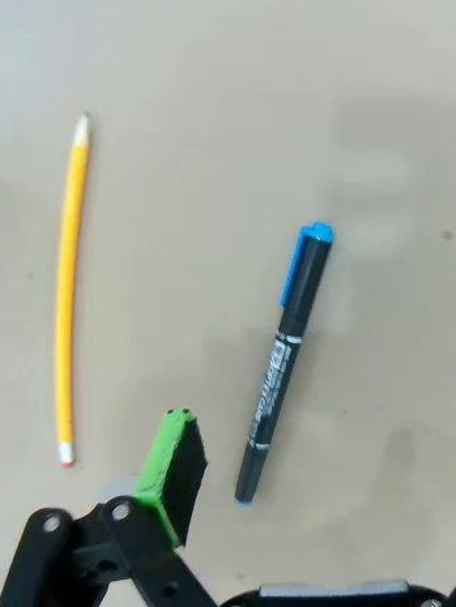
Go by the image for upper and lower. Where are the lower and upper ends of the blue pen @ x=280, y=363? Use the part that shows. x=242, y=503 and x=320, y=223
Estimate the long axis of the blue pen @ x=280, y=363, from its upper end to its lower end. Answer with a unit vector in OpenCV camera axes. x=-0.23, y=0.93, z=0.27
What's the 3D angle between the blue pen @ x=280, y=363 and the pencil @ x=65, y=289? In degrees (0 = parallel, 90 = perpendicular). 5 degrees
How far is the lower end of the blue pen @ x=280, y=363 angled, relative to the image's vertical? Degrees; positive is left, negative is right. 16
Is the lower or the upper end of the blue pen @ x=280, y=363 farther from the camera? the lower end
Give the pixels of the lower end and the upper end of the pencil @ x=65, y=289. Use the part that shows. x=68, y=466 and x=86, y=114
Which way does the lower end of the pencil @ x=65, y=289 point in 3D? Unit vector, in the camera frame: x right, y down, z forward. x=-0.14, y=0.95, z=0.27
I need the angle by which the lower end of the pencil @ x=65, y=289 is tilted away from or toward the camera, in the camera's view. 18 degrees away from the camera
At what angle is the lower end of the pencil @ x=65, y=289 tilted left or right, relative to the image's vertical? 3 degrees left
